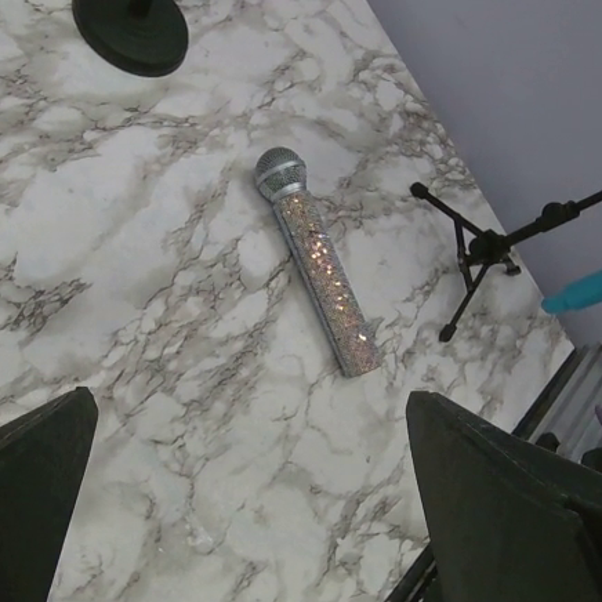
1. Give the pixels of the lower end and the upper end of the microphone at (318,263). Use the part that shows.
(366,372) and (267,150)
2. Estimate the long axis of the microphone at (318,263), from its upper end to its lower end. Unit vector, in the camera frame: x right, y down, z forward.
(0.41, 0.91, -0.03)
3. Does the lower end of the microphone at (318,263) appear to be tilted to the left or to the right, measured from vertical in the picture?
right
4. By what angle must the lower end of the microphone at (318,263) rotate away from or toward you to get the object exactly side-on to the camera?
turn it 5 degrees away from me
